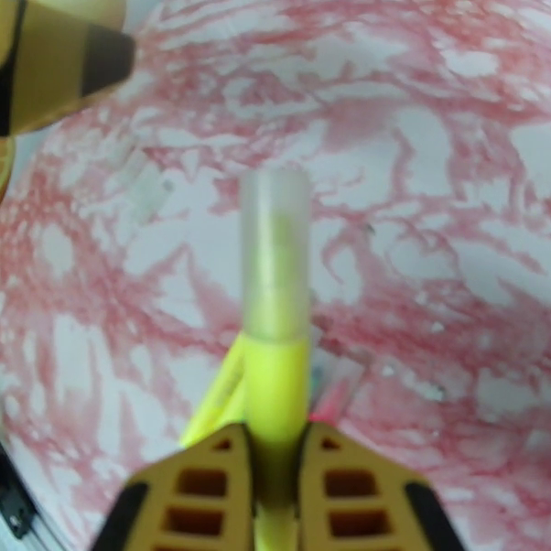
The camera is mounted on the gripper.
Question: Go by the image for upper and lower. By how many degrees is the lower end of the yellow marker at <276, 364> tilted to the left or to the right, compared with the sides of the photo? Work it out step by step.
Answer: Ends: lower <276, 550>; upper <276, 170>
Result: 0°.

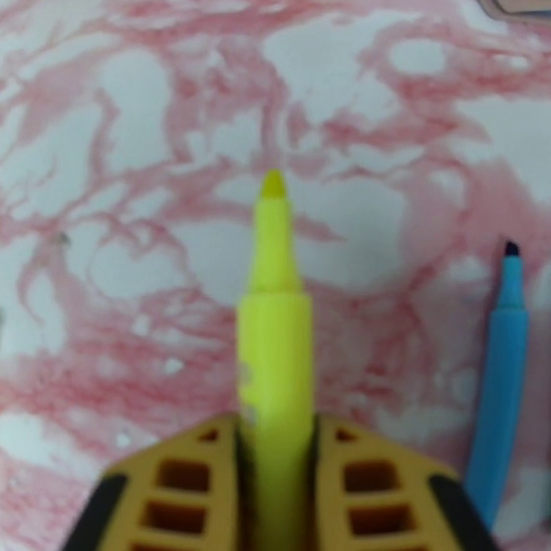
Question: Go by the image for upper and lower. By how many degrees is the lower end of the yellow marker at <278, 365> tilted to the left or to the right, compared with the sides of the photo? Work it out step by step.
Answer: Ends: lower <280, 550>; upper <276, 170>
Result: To the right by 1°.

